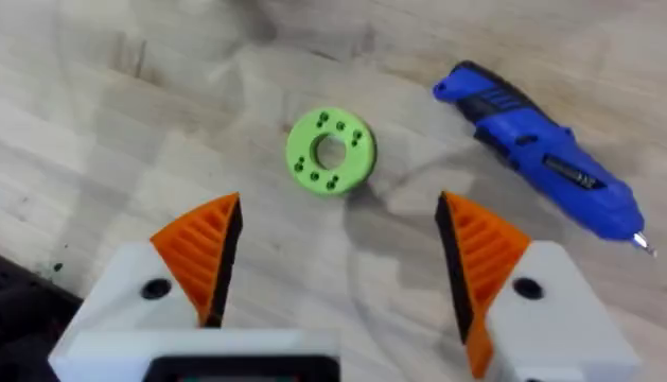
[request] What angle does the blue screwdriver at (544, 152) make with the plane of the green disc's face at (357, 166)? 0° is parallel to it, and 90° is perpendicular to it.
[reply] 4 deg
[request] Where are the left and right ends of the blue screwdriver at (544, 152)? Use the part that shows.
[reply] (452, 67) and (656, 254)
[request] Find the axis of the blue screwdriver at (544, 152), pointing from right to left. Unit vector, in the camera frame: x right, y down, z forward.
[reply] (-0.66, -0.73, 0.19)
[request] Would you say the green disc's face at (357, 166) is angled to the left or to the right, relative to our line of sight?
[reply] Left
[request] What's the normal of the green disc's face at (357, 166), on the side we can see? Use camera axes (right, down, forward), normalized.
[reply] (-0.24, 0.05, -0.97)
